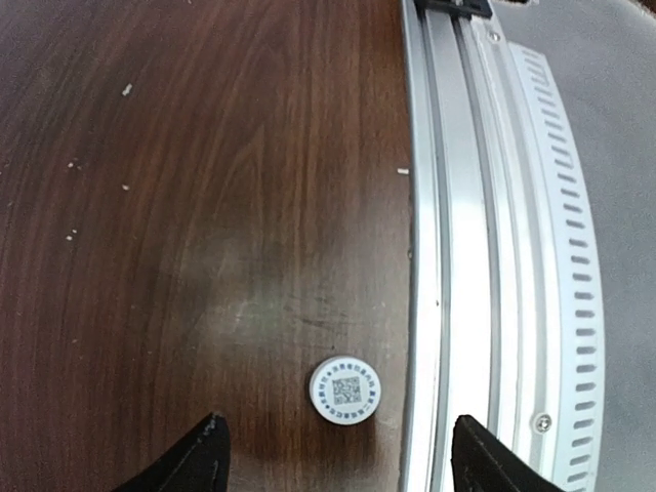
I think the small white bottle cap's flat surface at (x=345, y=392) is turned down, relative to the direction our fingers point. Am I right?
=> no
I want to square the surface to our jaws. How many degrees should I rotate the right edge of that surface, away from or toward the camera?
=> turn it toward the camera by 7 degrees
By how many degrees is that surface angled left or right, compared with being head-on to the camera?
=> right by 8 degrees
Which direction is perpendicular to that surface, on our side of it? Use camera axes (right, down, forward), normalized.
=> (0.09, -0.29, -0.95)
